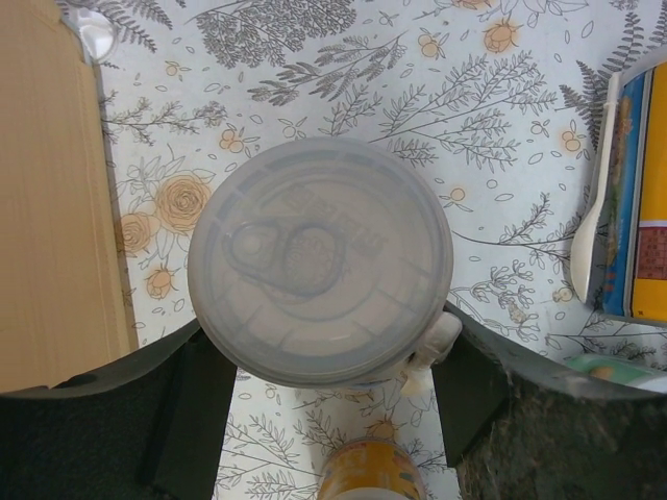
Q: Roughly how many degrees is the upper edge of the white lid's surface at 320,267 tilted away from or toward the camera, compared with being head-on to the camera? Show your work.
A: Normal (right, down, forward): x=-0.03, y=-0.16, z=-0.99
Result: Away by 7°
